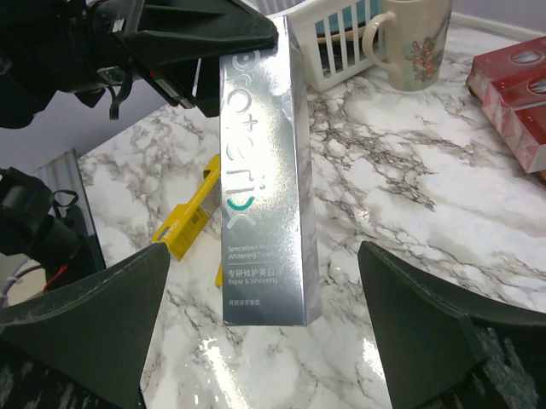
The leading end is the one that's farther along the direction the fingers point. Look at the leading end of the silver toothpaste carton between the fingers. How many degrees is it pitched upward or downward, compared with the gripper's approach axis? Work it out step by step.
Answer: Ends: upper (260, 17); lower (268, 326)
Axis, lower to upper (right, down, forward): (-0.03, -0.98, 0.21)
Fingers: (0.00, -0.76, 0.65)
Result: 28 degrees up.
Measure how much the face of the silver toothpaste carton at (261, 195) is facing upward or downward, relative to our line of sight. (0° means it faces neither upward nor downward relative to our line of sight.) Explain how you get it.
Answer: Normal (right, down, forward): (-0.31, -0.19, -0.93)
Result: 13 degrees up.
